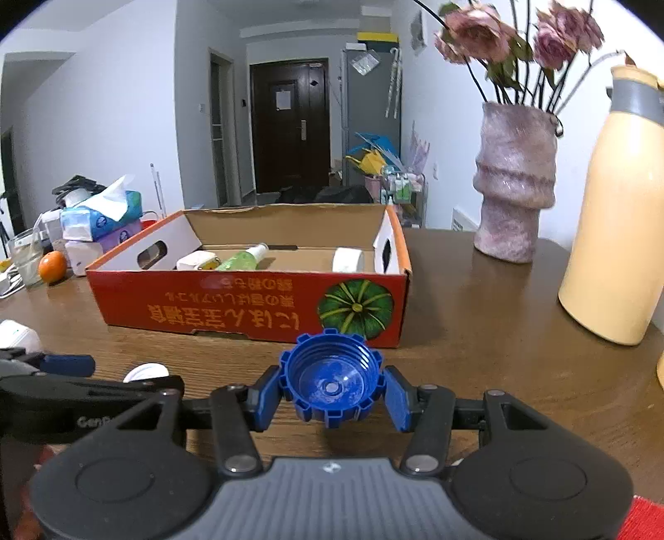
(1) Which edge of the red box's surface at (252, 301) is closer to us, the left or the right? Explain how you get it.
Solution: Normal (right, down, forward): [-0.10, 0.46, -0.88]
Result: Right.
